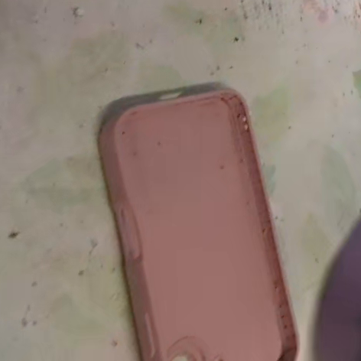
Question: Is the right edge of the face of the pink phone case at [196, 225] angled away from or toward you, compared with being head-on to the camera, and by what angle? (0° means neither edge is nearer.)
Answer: 41 degrees away

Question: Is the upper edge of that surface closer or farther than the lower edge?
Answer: farther

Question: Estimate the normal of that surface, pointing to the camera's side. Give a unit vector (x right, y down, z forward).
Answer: x=0.63, y=-0.18, z=-0.75

